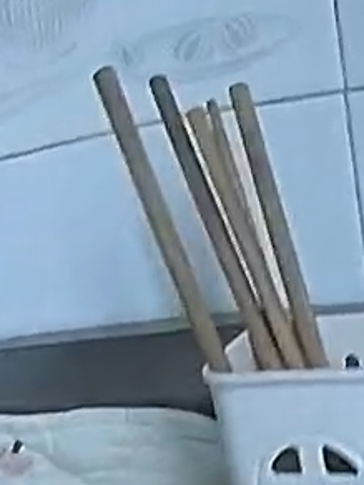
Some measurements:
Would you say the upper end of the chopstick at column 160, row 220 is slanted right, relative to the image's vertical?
no

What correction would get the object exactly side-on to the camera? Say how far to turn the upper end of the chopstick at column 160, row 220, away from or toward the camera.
turn it away from the camera by 10 degrees

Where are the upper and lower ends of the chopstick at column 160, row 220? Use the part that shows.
column 101, row 68 and column 222, row 372

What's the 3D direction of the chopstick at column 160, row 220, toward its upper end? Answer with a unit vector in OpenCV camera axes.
x=-0.37, y=-0.91, z=-0.20

